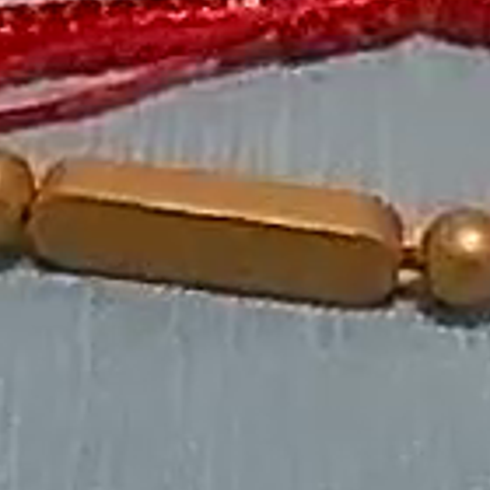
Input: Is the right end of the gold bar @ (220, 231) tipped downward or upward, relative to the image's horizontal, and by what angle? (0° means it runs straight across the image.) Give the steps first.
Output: Ends: right (410, 255); left (29, 211)
Result: down by 7°
